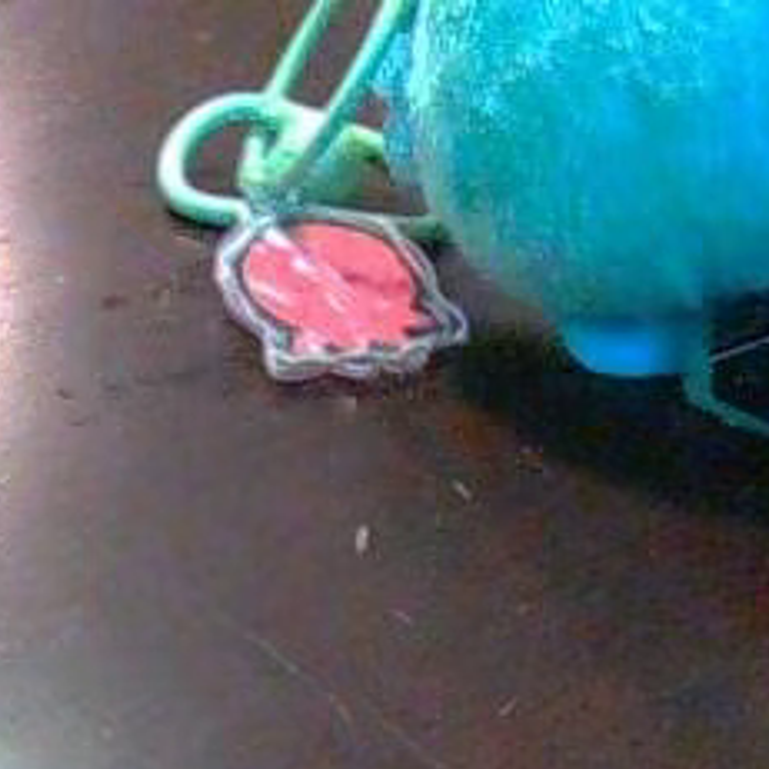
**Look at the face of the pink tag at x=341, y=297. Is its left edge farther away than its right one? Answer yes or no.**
no

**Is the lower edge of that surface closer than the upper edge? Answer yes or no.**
yes

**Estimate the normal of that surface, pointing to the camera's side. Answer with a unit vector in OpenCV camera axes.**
(0.19, -0.75, -0.64)

